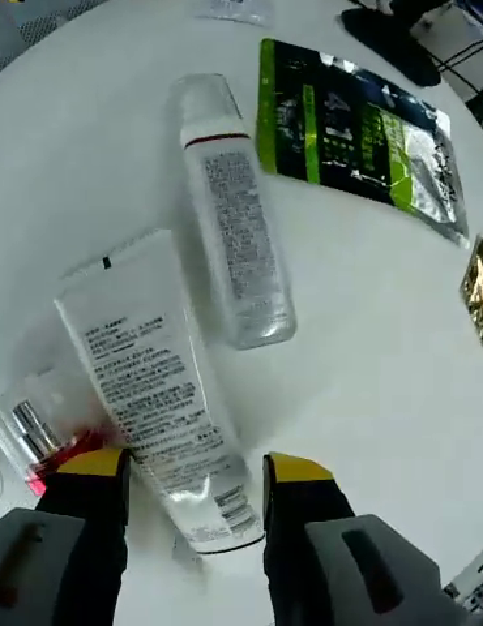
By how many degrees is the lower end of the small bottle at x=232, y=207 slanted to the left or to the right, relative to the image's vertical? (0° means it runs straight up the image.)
13 deg to the right
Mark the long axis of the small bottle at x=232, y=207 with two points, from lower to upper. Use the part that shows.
x=258, y=346 and x=195, y=73
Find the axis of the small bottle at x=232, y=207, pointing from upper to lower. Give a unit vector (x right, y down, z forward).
[0.16, 0.99, 0.05]
